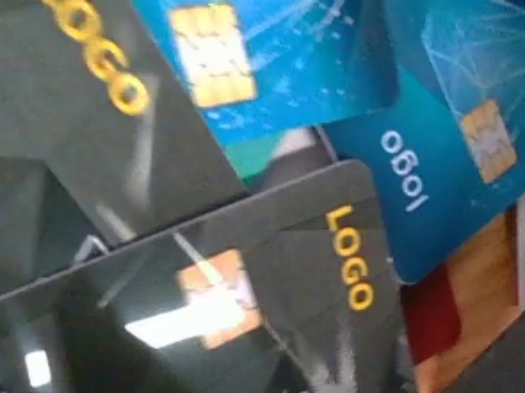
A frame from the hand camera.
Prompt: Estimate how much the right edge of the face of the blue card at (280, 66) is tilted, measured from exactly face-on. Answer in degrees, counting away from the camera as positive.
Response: 29

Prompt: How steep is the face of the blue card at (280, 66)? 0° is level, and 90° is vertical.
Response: 3 degrees

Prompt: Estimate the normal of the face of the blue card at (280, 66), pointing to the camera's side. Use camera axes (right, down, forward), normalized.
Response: (0.45, -0.06, -0.89)

